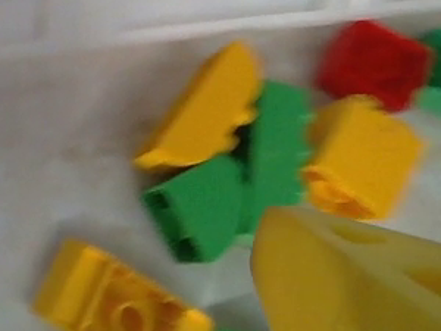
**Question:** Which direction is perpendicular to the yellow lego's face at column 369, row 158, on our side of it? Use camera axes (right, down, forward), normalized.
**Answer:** [0.42, -0.16, -0.89]

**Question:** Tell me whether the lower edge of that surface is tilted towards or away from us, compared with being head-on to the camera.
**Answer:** towards

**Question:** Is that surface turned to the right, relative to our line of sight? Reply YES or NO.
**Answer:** YES

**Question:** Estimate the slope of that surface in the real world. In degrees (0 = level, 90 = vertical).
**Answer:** 0 degrees

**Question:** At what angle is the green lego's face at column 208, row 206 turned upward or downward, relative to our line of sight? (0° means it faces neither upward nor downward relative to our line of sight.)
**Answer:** up by 6 degrees

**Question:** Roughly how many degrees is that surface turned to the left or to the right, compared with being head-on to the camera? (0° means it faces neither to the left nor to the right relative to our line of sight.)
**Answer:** right by 23 degrees

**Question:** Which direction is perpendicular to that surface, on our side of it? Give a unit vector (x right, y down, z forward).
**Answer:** [0.41, -0.16, -0.90]

